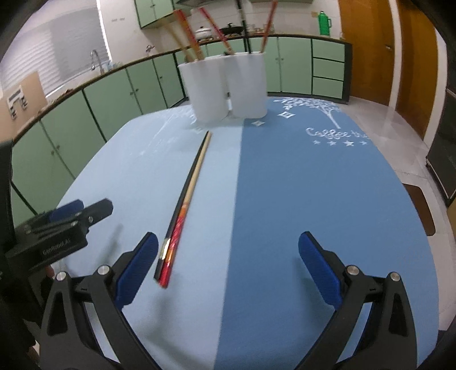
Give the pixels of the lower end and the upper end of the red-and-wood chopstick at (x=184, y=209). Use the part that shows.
(x=162, y=287) and (x=210, y=132)
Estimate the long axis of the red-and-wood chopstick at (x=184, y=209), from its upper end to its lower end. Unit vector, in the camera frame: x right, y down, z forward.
[-0.10, 0.72, -0.69]
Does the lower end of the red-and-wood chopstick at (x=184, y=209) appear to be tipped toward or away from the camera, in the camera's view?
Toward
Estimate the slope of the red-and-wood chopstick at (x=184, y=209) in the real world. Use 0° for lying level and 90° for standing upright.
0°
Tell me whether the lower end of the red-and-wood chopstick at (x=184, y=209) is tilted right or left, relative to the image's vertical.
Left
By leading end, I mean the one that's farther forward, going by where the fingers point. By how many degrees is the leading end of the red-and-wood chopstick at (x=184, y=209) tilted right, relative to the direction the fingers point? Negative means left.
7
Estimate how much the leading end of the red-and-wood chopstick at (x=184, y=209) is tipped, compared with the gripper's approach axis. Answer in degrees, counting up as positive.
32
